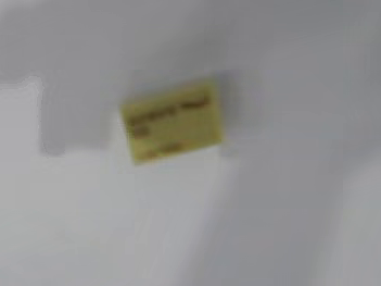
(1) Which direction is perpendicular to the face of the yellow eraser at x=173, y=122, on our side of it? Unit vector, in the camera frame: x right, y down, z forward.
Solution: (0.13, 0.10, -0.99)
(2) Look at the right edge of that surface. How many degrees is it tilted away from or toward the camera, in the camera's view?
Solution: away from the camera by 6°
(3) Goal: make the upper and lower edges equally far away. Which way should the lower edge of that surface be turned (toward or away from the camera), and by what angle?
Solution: turn it toward the camera by 3°
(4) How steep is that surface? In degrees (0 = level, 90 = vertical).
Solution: 7°
